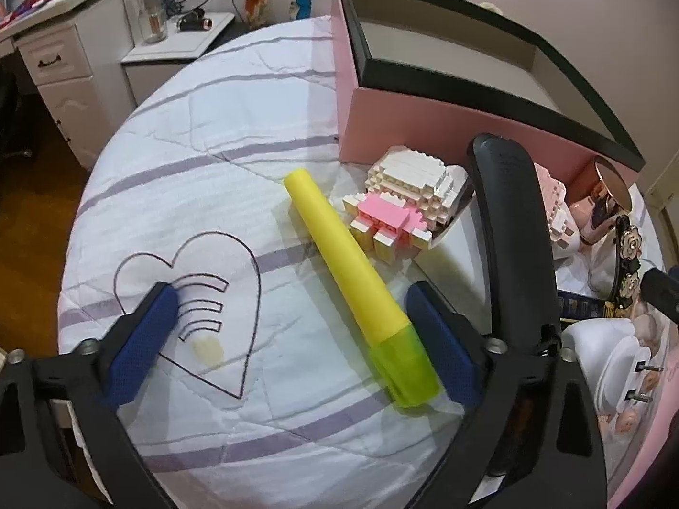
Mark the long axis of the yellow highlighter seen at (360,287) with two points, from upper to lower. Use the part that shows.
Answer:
(291,172) and (426,401)
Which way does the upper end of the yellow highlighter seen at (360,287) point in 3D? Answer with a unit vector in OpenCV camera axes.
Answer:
x=-0.50, y=-0.83, z=0.26
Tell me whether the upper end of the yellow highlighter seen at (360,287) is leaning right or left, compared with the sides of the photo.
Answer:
left
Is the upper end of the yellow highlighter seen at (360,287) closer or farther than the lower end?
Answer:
farther
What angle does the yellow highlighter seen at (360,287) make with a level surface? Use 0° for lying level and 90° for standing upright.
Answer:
2°
